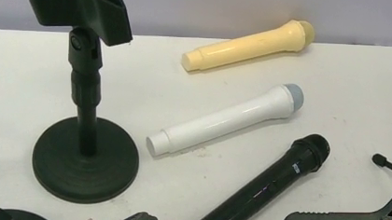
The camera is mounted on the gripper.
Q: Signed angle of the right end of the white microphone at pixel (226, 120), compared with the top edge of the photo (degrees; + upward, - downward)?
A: 19
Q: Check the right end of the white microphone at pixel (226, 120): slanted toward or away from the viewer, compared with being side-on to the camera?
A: away
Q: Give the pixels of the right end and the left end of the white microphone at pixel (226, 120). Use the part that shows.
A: (303, 94) and (148, 148)
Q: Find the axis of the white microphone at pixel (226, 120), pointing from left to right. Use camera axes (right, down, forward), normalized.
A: x=0.88, y=-0.29, z=0.38
